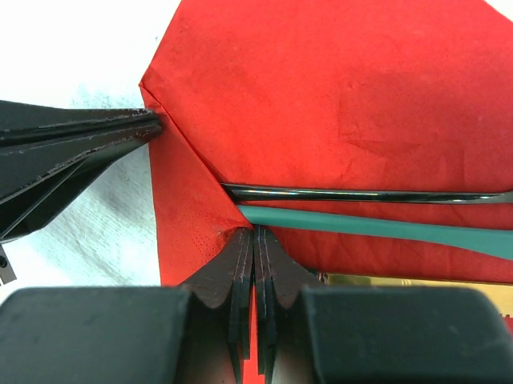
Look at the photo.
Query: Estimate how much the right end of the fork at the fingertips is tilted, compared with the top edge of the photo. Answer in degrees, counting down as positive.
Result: 1
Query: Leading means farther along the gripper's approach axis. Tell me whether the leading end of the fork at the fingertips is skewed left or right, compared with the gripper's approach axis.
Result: left
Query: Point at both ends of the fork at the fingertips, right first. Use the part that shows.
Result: [505, 199] and [221, 192]
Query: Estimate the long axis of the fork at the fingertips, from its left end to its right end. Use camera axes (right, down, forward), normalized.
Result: x=0.93, y=0.02, z=-0.37
